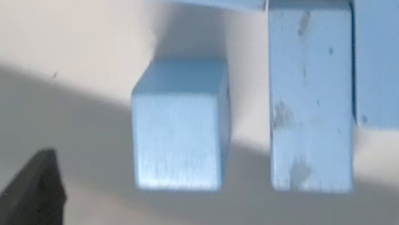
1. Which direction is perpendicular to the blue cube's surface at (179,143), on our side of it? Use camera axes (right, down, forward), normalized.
[-0.13, 0.42, -0.90]
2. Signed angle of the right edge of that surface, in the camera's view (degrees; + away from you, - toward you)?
-10
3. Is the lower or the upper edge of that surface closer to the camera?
Upper
